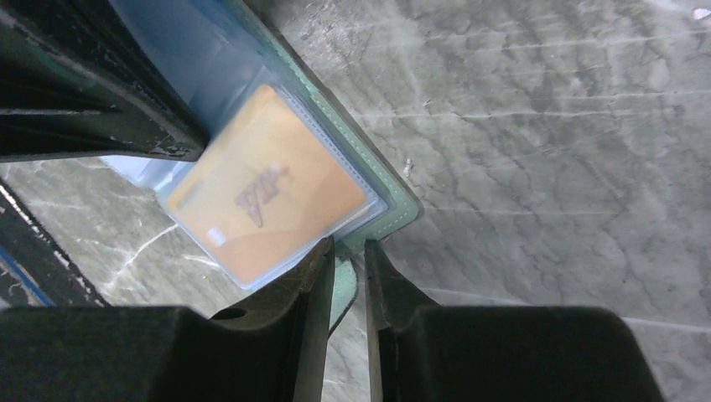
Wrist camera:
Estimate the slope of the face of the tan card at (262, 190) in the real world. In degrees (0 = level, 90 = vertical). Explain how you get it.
Normal (right, down, forward): (-0.28, 0.41, -0.86)
Up: (-0.34, 0.45, -0.82)
Result: 5°.

